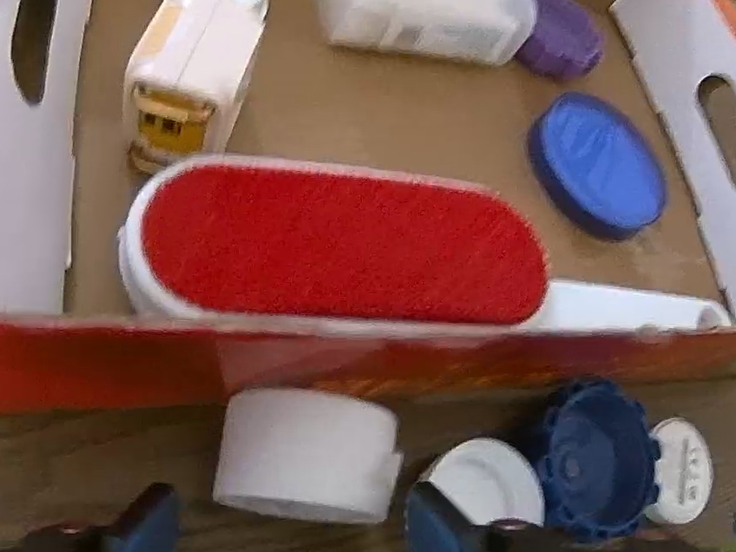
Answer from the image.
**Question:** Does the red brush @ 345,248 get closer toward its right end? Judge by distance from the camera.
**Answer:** No

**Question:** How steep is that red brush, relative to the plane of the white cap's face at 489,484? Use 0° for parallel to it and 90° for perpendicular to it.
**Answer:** 1 deg

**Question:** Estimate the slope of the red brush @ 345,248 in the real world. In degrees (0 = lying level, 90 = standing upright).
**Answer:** 1 deg

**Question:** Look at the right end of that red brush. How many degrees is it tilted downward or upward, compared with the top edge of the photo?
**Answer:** Down by 6 deg

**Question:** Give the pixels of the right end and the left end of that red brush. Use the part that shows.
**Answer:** 549,273 and 140,230

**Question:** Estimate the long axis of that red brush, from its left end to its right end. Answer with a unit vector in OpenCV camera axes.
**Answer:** (0.94, 0.09, 0.34)

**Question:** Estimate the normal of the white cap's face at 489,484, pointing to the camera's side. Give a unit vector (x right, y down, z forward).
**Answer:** (0.36, -0.42, -0.83)

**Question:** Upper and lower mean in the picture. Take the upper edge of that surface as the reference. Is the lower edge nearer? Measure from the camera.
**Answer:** Yes

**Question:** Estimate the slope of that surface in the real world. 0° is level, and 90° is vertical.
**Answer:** 0 deg

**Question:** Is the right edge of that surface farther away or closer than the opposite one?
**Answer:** Farther away

